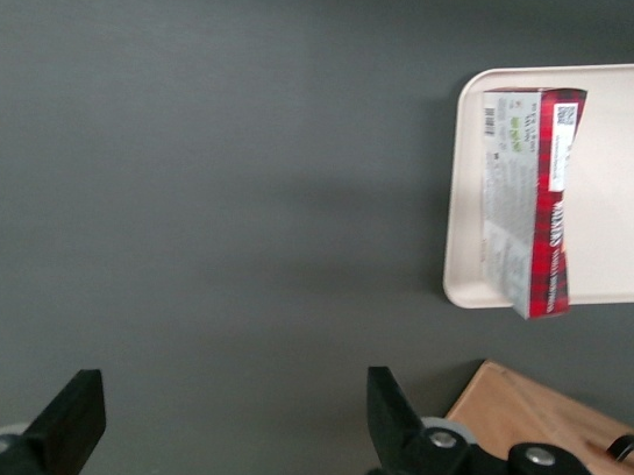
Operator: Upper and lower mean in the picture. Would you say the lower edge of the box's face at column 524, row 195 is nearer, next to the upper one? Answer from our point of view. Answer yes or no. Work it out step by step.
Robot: Normal (right, down, forward): (-0.99, 0.11, -0.07)
Result: No
